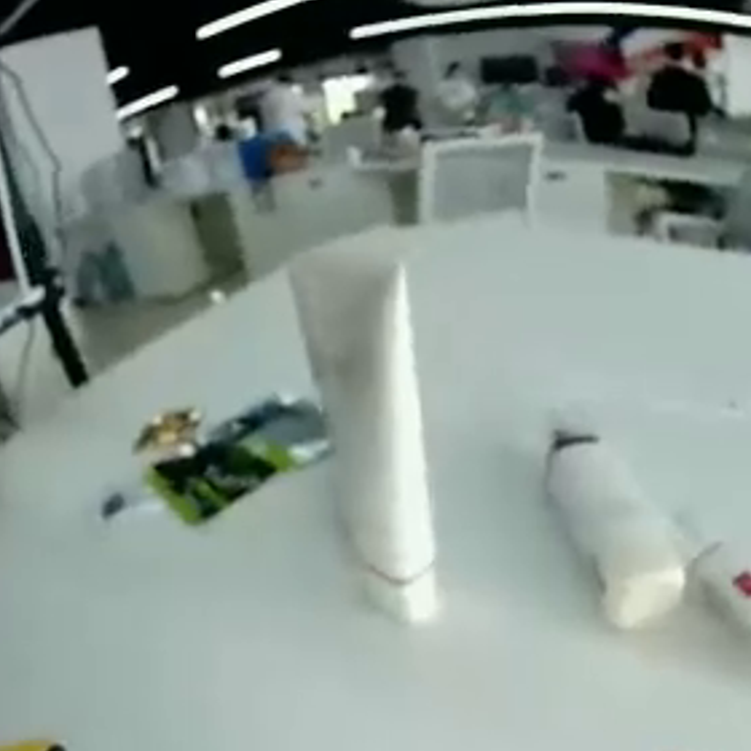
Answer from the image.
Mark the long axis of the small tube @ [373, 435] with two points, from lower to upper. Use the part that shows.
[405, 624] and [337, 249]
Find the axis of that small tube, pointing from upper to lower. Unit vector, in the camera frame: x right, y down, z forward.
[0.16, 0.91, 0.39]
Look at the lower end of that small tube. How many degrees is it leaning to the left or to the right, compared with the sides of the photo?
to the right by 10°
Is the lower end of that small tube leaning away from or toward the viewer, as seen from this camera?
away from the viewer
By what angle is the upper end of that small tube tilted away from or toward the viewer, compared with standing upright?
away from the viewer by 2°
